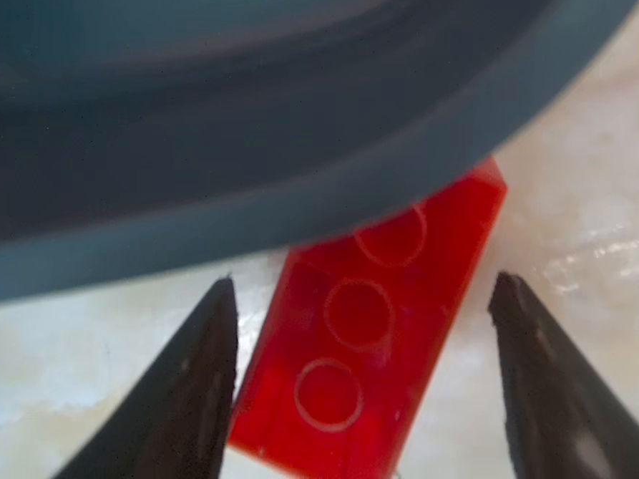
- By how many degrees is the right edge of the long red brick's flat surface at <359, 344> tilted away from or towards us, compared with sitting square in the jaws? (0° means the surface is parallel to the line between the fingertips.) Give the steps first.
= Normal (right, down, forward): (-0.18, 0.40, -0.90)
Line between the fingertips: (1.00, 0.01, -0.08)
Result: towards us by 6 degrees
